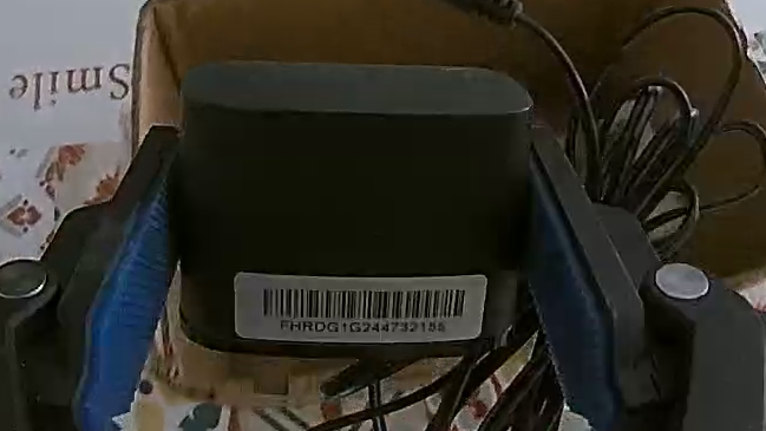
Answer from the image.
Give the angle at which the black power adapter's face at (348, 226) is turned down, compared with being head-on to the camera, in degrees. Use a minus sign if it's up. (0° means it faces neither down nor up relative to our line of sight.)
17
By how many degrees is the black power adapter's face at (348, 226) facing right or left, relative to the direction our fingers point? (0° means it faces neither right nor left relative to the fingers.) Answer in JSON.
{"direction": "none", "degrees": 0}
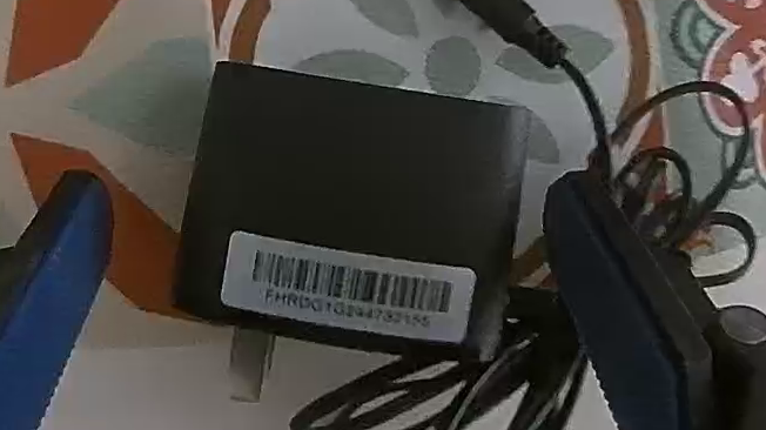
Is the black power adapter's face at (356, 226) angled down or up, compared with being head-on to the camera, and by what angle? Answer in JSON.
{"direction": "down", "degrees": 3}
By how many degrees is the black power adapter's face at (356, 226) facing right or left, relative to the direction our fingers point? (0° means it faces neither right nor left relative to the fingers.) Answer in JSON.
{"direction": "left", "degrees": 2}
